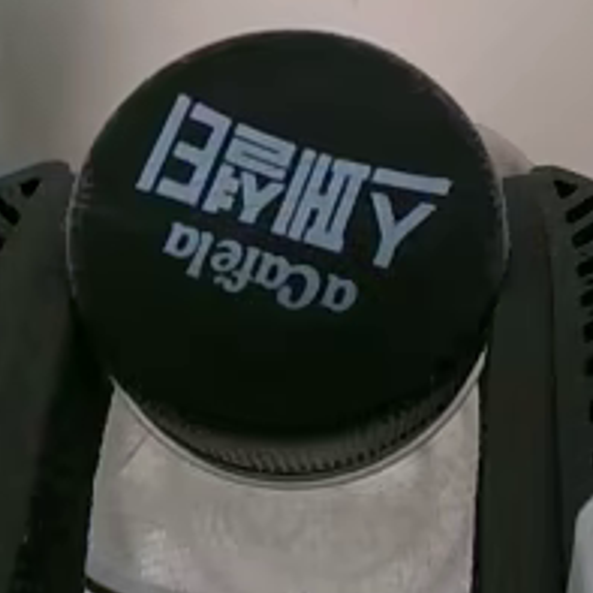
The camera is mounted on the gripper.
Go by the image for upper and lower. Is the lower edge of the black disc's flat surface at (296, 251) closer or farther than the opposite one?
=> Closer
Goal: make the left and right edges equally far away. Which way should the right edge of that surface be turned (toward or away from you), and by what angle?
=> Turn it away from me by 4 degrees
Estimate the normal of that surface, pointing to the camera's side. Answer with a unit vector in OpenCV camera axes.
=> [-0.07, -0.25, -0.97]
